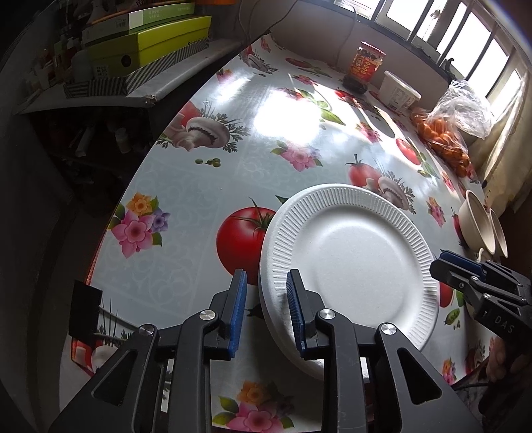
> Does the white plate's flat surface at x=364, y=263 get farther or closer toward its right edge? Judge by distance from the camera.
farther
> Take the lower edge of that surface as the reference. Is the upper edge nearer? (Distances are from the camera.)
no
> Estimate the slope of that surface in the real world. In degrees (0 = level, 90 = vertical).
3°
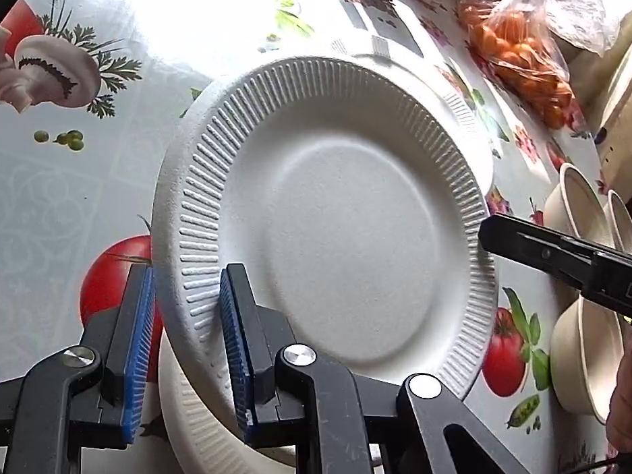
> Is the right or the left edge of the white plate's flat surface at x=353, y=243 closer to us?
the left edge
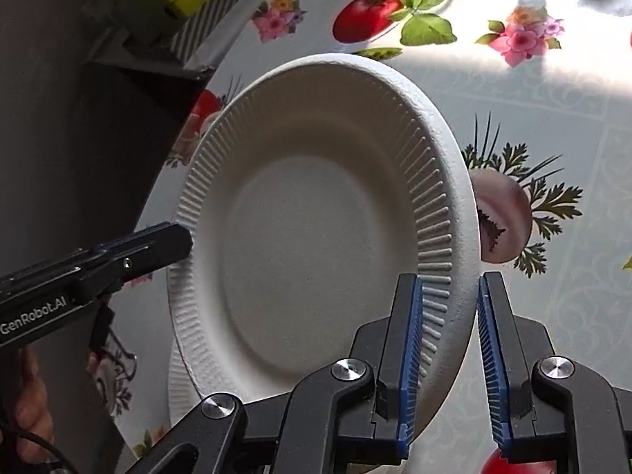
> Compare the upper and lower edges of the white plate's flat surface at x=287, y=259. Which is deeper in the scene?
the upper edge
